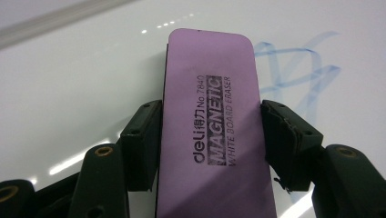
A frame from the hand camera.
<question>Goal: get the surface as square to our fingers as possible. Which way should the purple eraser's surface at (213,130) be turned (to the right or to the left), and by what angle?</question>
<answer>turn it 9° left</answer>
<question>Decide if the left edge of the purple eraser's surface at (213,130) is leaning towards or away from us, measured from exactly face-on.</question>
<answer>towards</answer>
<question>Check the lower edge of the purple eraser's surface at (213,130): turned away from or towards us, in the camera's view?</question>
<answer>towards</answer>
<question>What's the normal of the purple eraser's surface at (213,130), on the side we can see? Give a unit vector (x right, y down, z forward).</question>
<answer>(0.12, -0.38, -0.92)</answer>
